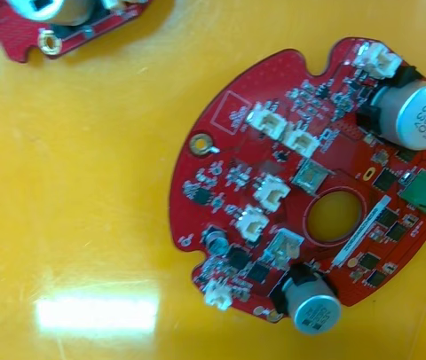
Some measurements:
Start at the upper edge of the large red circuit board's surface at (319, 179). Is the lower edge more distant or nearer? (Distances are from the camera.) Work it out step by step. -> Normal (right, down, forward): (0.08, 0.34, -0.94)
Result: more distant
